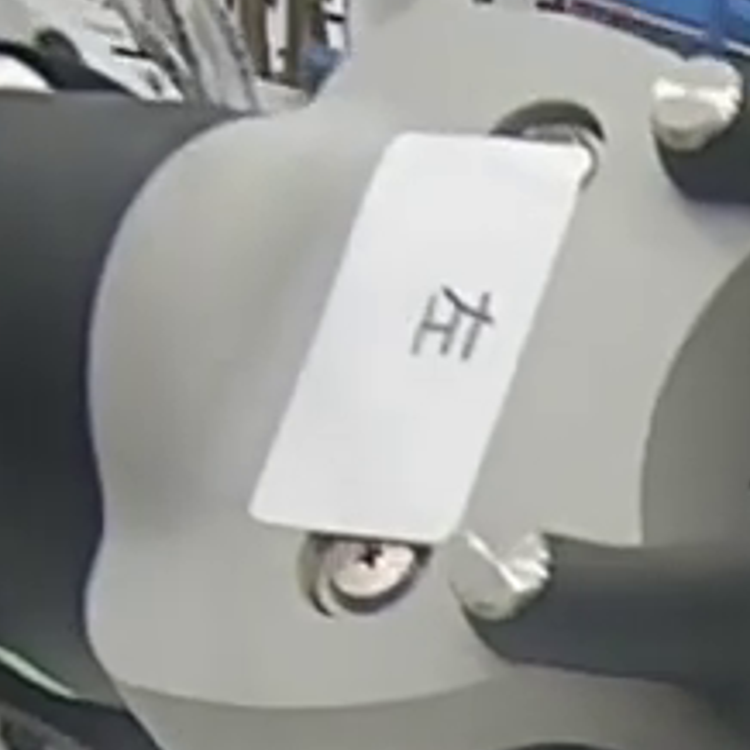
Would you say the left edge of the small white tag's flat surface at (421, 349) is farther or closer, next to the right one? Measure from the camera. farther
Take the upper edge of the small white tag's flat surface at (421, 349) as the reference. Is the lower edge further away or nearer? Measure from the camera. nearer
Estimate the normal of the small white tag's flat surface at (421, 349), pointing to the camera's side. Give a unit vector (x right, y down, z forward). [-0.51, -0.59, -0.63]
